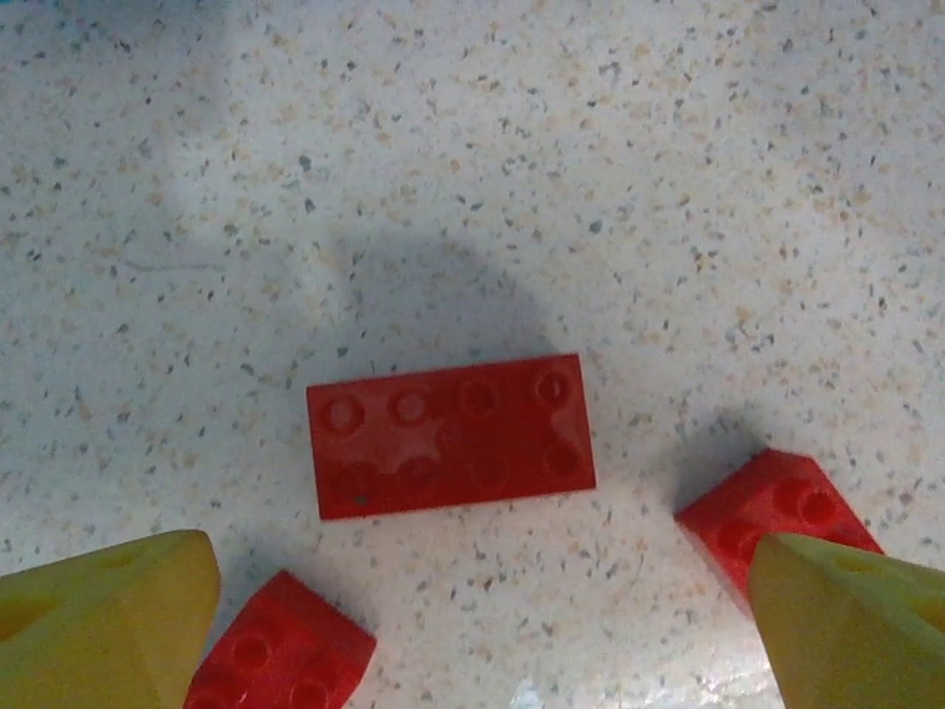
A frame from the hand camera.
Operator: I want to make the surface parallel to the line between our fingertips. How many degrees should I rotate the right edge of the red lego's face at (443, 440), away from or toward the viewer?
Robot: turn it away from the viewer by 1 degree
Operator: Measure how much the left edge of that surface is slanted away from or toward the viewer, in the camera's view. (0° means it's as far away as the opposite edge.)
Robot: away by 5 degrees
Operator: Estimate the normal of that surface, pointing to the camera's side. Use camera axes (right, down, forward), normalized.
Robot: [-0.04, -0.06, -1.00]
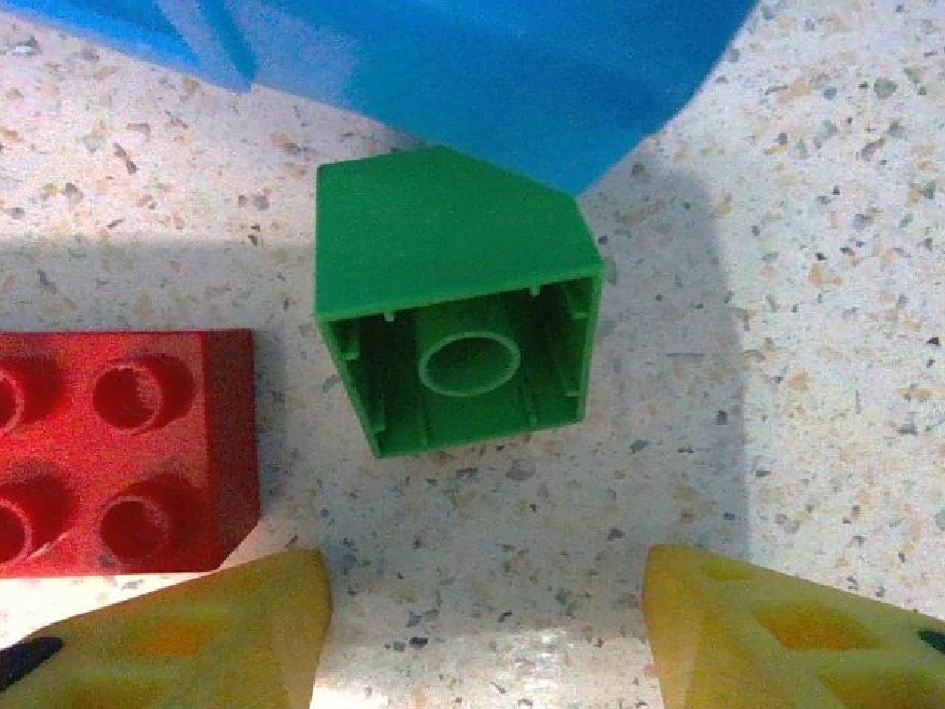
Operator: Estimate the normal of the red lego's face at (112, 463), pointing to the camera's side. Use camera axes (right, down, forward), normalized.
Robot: [0.06, 0.06, -1.00]
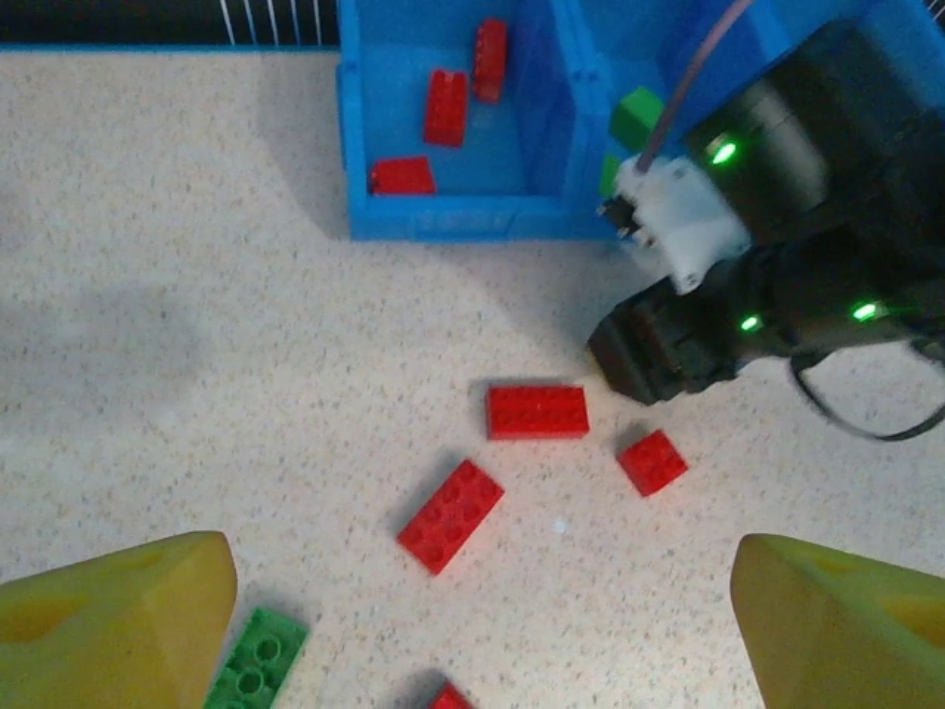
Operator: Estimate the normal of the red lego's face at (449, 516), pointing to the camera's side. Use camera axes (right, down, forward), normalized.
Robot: [0.15, -0.38, -0.91]
